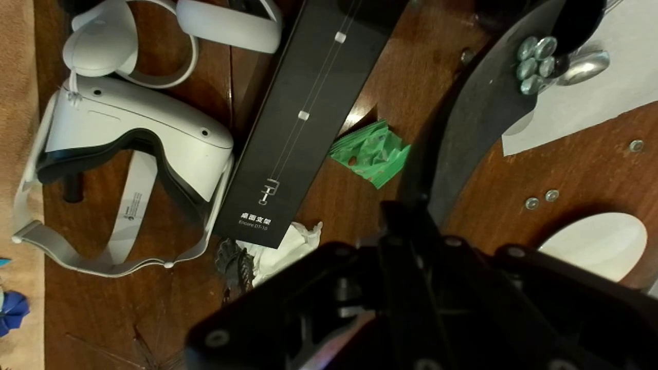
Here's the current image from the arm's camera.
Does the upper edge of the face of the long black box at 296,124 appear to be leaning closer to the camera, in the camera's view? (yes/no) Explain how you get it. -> Normal (right, down, forward): (0.13, 0.52, -0.85)
Result: Yes
